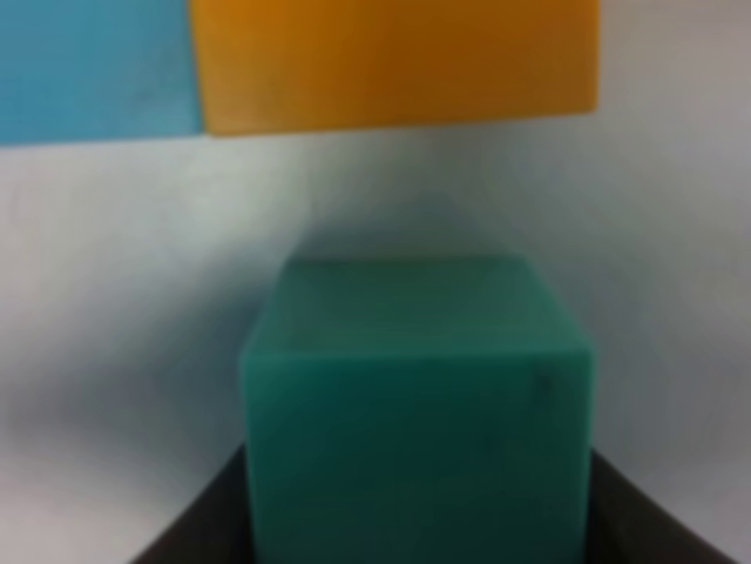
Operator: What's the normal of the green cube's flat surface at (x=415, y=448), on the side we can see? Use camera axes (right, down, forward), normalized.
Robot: x=0.00, y=0.27, z=-0.96
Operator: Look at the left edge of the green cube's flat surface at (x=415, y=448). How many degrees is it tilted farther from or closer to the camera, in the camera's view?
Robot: 3 degrees closer to the camera
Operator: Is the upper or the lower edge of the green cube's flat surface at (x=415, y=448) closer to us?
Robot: the upper edge
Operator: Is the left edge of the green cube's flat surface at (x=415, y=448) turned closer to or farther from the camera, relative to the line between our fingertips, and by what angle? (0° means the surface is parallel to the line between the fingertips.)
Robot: 2 degrees farther from the camera
